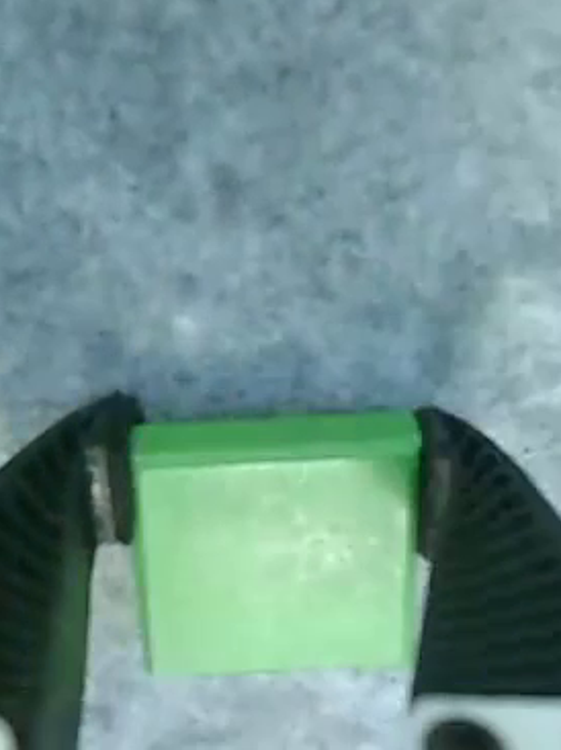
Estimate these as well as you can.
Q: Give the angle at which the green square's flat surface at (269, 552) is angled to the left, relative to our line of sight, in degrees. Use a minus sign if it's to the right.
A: -2
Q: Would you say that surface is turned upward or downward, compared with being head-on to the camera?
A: down
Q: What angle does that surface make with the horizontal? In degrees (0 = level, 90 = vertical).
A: 1 degree
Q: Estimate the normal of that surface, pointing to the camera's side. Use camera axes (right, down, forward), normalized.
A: [0.05, 0.46, -0.89]
